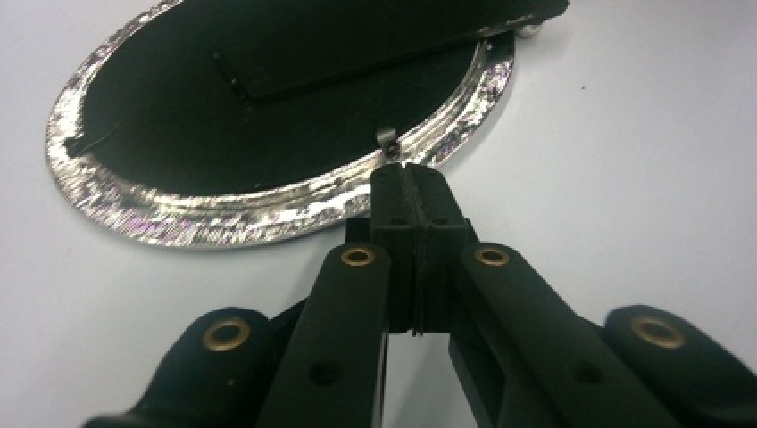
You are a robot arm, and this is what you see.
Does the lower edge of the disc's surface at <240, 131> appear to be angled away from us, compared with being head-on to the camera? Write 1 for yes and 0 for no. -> 0
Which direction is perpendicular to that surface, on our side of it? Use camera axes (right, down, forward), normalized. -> [-0.01, -0.44, -0.90]
